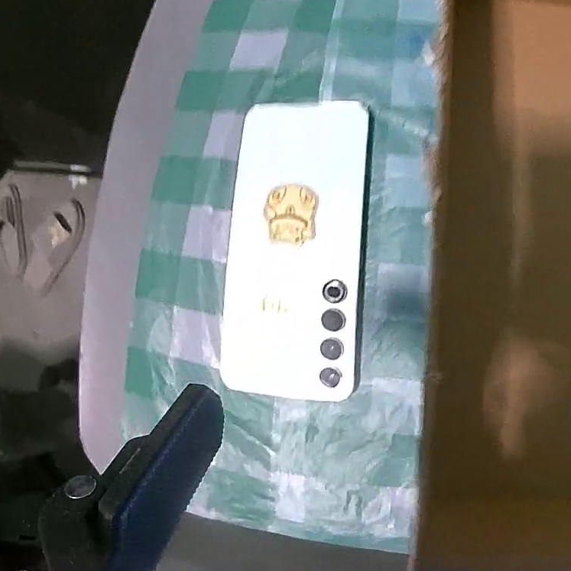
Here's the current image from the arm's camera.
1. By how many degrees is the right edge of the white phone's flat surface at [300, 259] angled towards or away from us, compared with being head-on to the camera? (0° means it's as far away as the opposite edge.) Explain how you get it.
Normal (right, down, forward): [-0.32, -0.06, -0.95]
Result: towards us by 17°
